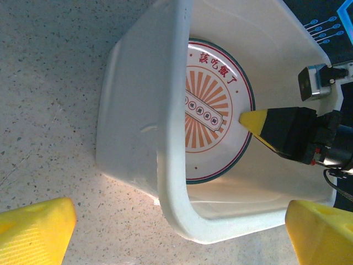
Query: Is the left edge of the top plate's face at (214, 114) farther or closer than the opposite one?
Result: Closer.
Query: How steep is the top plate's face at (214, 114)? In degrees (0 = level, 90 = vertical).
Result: 26 degrees.
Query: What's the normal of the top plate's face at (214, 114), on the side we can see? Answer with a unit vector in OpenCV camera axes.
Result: [0.27, 0.13, -0.95]
